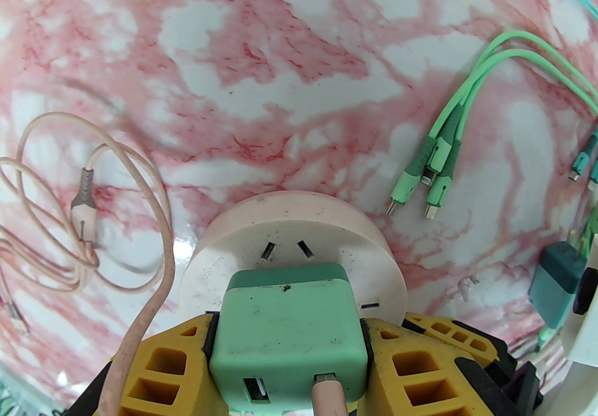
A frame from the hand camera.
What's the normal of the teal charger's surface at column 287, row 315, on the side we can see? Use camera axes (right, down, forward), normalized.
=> x=-0.12, y=-0.92, z=-0.37
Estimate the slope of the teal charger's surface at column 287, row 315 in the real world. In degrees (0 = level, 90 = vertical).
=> 89 degrees
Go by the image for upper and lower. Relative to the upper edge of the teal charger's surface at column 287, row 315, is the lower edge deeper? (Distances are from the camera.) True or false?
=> False
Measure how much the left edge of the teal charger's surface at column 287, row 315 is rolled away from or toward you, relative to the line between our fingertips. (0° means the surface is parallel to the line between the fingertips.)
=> Away from me by 8 degrees
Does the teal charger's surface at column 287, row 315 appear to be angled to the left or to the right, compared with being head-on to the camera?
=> To the left
